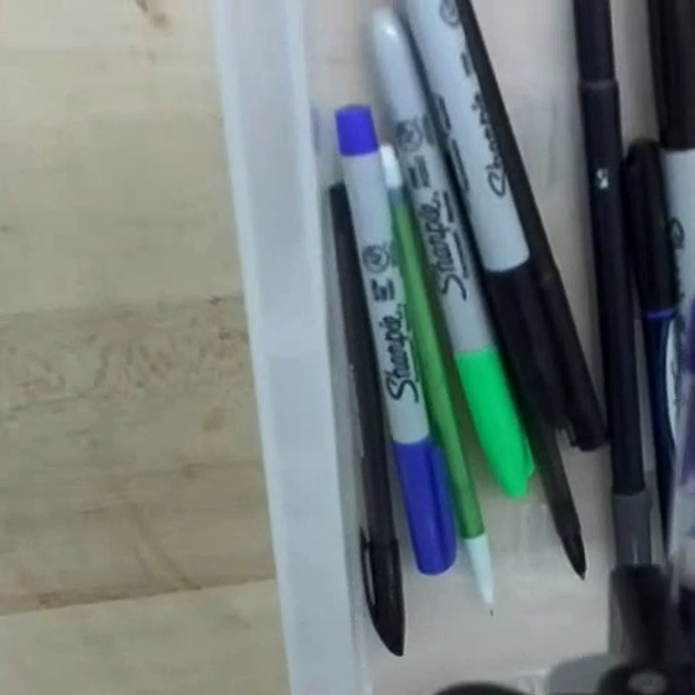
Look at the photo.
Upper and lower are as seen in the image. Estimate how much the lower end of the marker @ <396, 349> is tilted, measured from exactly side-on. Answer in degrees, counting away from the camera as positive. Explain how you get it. Ends: lower <439, 573>; upper <349, 106>
Axis, upper to lower (right, down, forward): x=0.19, y=0.91, z=0.37
Result: 24
